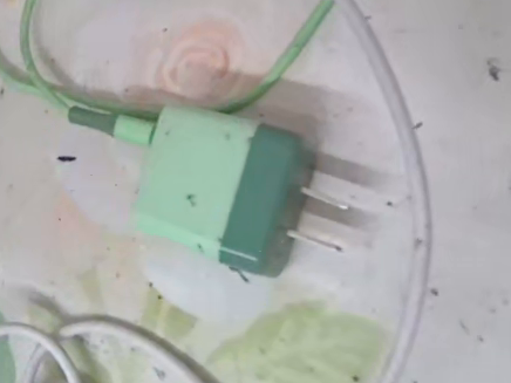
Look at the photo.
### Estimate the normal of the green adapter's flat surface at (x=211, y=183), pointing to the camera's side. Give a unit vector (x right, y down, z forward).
x=-0.28, y=-0.14, z=-0.95

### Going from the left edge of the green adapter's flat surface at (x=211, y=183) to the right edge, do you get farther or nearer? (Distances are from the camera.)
Nearer.

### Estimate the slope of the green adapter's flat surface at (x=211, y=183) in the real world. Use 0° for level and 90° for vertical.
1 degree.

